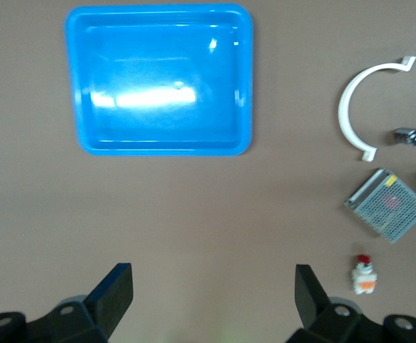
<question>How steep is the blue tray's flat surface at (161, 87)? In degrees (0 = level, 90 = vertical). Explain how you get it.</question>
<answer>Normal (right, down, forward): x=-0.11, y=0.21, z=-0.97
Up: x=-0.11, y=0.21, z=-0.97
Result: 0°</answer>
